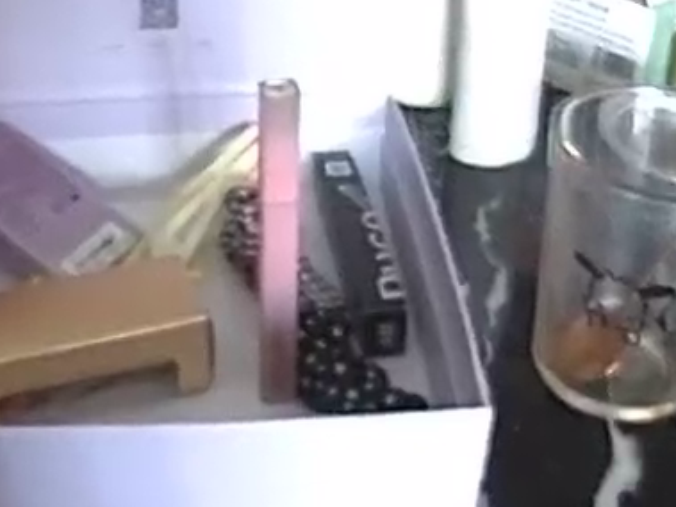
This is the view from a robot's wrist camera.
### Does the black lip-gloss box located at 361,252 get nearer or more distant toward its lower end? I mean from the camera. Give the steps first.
Ends: lower 392,355; upper 329,149
Axis, upper to lower (right, down, forward): x=0.16, y=0.60, z=-0.79
Result: nearer

